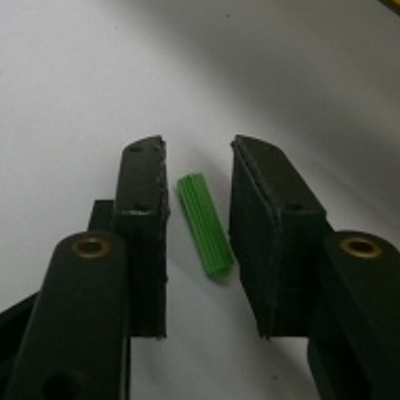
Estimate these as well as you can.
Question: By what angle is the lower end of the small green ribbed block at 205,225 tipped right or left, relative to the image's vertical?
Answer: 20 degrees right

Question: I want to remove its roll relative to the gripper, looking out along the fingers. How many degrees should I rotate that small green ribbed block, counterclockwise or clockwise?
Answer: turn it 22 degrees clockwise

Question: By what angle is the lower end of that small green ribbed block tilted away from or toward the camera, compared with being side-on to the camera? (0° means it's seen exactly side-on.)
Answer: 7 degrees toward

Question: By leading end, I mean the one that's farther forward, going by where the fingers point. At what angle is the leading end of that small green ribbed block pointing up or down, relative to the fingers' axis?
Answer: 53 degrees up

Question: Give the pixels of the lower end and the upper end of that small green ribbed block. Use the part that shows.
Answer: 224,276 and 187,175

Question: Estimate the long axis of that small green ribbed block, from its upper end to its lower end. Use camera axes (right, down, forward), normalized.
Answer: (0.33, 0.93, -0.18)

